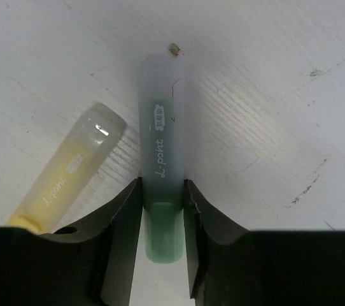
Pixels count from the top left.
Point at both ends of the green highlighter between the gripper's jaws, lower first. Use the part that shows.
(164, 263) and (161, 56)
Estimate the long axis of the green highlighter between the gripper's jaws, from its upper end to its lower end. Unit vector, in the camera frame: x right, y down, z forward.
(0.00, 0.97, 0.26)
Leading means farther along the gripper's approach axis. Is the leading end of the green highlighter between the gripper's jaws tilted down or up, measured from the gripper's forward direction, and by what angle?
up by 55°
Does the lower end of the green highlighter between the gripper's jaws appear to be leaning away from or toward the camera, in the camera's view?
away from the camera
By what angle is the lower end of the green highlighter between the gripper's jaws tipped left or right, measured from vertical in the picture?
right by 1°
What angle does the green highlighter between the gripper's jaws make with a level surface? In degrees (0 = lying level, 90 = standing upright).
4°
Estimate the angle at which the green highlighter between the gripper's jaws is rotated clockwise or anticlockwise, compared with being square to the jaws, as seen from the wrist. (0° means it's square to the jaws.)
anticlockwise by 1°
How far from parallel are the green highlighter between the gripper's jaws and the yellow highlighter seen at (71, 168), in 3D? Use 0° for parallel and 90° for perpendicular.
37°
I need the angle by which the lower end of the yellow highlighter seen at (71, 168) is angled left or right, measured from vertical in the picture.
left by 35°
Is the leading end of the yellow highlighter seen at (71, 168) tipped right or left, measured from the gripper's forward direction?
right
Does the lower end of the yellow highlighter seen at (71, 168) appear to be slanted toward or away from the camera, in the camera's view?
away from the camera
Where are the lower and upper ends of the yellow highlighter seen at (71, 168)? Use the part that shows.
(26, 234) and (111, 110)
